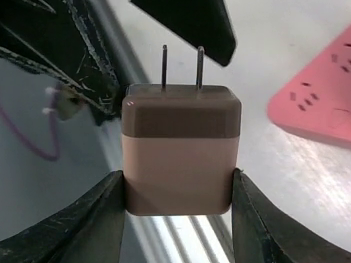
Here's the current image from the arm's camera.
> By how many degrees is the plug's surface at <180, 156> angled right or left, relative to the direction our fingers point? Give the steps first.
Normal (right, down, forward): [0.02, 0.29, -0.96]
Fingers: [0.03, -0.77, 0.64]
Result: 5° right
